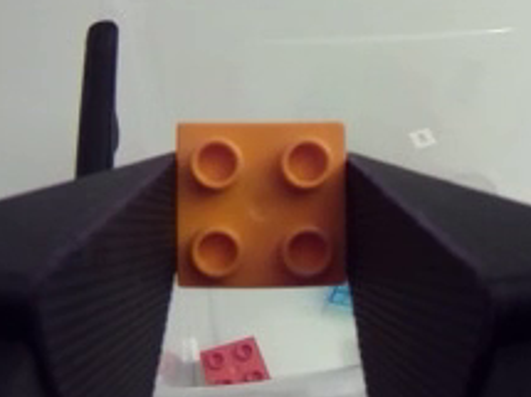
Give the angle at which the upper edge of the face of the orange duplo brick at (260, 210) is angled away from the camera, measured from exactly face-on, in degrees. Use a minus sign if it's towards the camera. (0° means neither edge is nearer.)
-5
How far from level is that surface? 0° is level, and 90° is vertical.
34°
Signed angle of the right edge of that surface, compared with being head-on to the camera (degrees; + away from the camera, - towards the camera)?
1
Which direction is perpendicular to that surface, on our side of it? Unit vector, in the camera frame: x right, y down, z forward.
[0.02, 0.06, -1.00]
